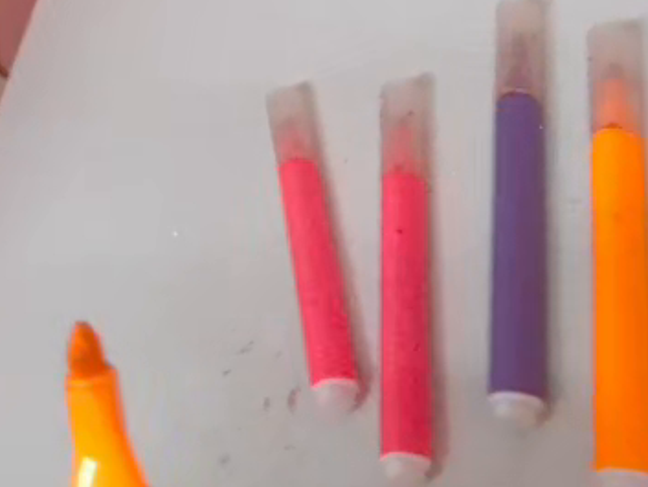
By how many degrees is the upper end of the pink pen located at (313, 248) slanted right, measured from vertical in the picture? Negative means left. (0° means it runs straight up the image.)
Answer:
-10
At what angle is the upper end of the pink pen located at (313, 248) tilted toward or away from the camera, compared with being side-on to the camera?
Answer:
away by 42 deg
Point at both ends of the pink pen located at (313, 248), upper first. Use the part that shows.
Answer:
(286, 87) and (341, 413)
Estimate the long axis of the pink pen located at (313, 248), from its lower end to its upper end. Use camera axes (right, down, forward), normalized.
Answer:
(-0.14, -0.74, 0.66)
